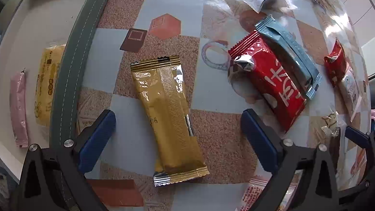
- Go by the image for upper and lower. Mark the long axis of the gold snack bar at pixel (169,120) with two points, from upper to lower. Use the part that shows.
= (153,58) and (188,181)
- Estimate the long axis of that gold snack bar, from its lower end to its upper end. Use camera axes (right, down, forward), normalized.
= [-0.29, -0.95, 0.11]
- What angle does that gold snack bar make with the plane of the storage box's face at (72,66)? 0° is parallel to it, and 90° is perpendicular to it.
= 17 degrees
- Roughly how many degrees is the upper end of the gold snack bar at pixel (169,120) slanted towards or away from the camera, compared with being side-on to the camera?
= 3 degrees away from the camera
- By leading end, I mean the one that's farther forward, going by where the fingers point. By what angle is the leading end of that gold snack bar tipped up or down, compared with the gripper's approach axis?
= 53 degrees up
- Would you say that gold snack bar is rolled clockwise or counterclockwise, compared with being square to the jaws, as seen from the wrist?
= Counterclockwise
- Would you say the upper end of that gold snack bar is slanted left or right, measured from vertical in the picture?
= Left
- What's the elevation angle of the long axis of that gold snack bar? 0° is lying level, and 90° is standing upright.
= 2 degrees
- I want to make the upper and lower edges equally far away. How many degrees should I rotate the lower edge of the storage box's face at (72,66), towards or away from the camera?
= Turn it 3 degrees towards the camera
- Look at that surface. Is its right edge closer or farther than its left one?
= Farther
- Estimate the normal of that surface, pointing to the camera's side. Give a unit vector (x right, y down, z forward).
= [0.99, 0.02, 0.10]
